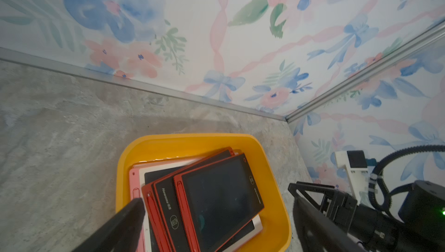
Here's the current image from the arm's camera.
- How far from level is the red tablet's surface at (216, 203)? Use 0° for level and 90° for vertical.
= 2°
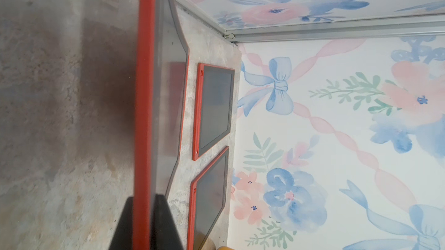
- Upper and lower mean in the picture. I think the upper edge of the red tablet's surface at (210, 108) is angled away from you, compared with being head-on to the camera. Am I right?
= nope
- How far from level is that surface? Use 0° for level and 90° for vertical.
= 1°
